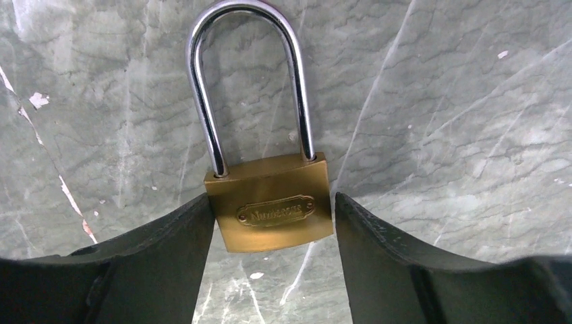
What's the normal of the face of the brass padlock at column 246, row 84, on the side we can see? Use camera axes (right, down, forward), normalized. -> x=0.06, y=0.46, z=-0.88
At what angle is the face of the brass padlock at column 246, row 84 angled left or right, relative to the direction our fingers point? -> Right by 4 degrees.
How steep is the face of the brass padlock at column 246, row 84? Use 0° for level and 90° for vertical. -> 0 degrees.
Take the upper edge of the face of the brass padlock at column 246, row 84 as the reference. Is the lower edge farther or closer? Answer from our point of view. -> Farther.
